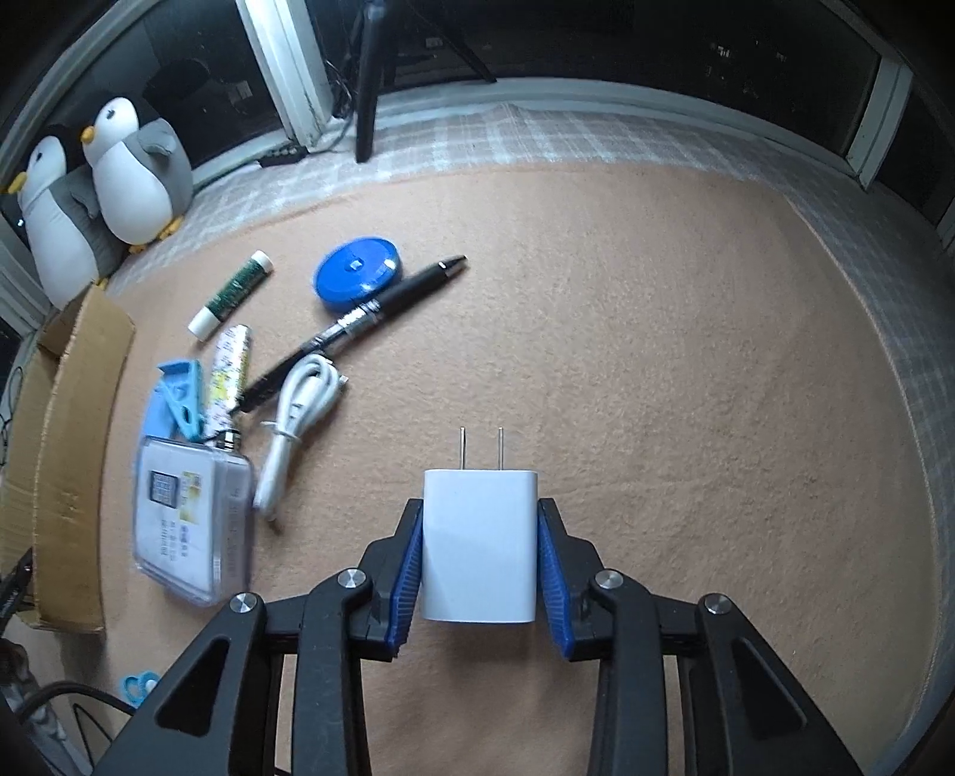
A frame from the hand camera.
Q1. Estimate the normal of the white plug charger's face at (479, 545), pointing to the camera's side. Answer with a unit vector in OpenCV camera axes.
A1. x=-0.06, y=-0.39, z=-0.92

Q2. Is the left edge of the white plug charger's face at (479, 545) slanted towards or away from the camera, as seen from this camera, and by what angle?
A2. Away by 3 degrees

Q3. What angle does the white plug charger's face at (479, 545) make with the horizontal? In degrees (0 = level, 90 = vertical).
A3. 4 degrees

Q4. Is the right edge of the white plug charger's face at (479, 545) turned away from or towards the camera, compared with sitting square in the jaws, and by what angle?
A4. Towards by 3 degrees

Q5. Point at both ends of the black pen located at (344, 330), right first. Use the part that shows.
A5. (467, 260) and (229, 411)

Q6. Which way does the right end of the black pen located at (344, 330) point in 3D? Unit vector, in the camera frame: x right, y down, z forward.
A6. x=0.80, y=-0.54, z=0.27

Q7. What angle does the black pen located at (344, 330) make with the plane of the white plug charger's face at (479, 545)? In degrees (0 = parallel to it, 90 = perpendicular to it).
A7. 5 degrees

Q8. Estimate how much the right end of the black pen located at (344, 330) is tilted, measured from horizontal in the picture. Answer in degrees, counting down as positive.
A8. -32

